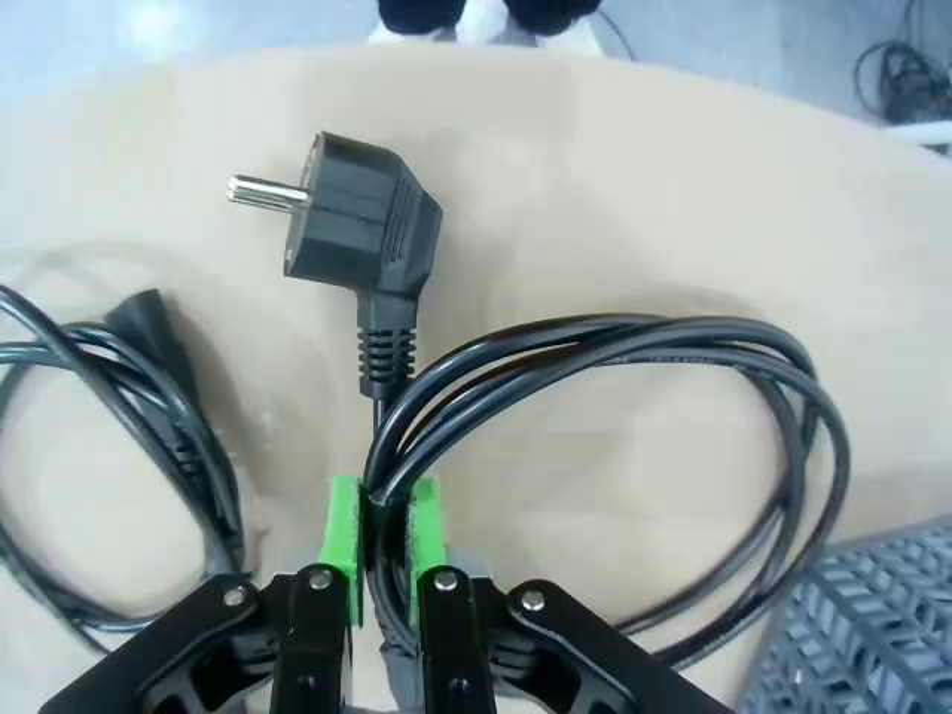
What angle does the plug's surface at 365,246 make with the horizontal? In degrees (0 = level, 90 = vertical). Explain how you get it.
Normal (right, down, forward): [0.30, 0.36, -0.89]
Up: [0.04, 0.24, -0.97]
Result: 17°
